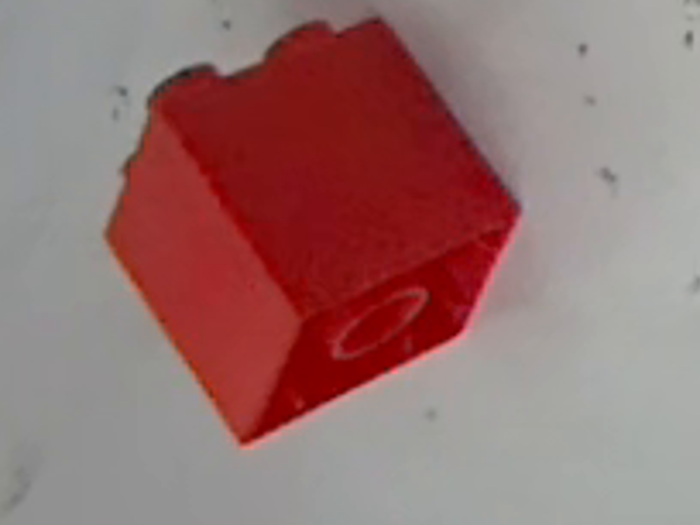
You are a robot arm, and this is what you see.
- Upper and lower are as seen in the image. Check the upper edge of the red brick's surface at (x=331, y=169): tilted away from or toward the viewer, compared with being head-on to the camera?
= Away from the viewer.
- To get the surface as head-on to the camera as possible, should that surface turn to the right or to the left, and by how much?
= Turn it 10 degrees to the left.
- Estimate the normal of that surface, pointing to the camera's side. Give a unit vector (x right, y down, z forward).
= [0.16, -0.46, -0.87]
